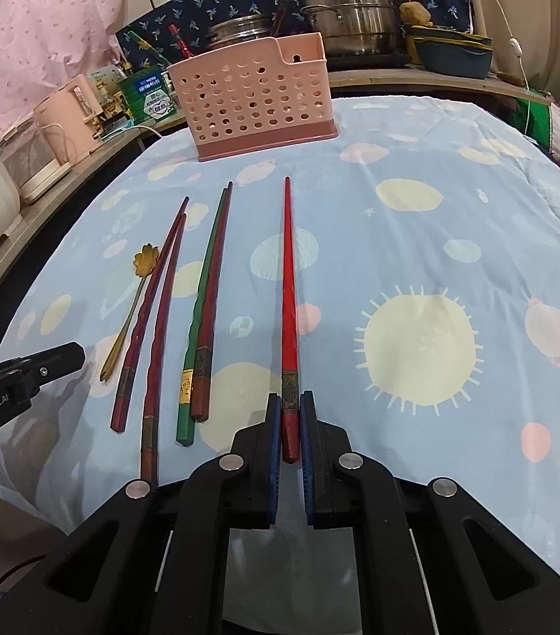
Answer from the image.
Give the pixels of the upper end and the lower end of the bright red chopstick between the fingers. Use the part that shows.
[287, 177] and [290, 462]
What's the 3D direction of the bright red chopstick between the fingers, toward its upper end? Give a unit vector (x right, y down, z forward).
[0.01, -0.76, 0.65]
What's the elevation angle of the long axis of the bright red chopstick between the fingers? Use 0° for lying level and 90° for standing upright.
3°.
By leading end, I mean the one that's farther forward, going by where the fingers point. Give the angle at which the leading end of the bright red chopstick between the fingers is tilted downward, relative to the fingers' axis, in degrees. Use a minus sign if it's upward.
-37
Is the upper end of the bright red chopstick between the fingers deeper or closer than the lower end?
Deeper.
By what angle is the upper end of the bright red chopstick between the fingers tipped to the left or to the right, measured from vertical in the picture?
Left by 1°.
